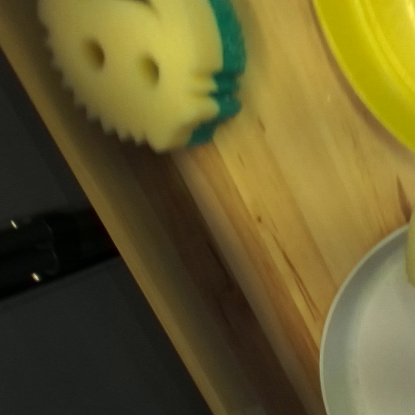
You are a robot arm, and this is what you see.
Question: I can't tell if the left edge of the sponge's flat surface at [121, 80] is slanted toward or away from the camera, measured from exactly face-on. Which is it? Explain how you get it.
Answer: Normal (right, down, forward): (-0.63, 0.24, -0.74)
Result: away from the camera

